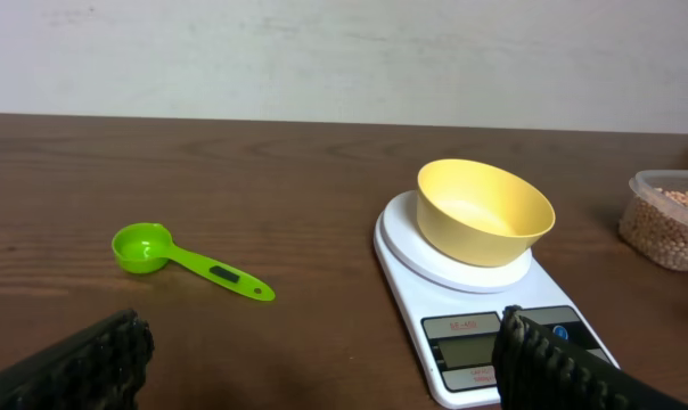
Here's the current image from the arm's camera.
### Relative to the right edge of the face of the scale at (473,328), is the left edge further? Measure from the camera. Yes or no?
No.

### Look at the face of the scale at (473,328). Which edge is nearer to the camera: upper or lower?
Lower.

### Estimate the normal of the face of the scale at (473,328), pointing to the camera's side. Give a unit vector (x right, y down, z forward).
[0.19, -0.72, -0.66]

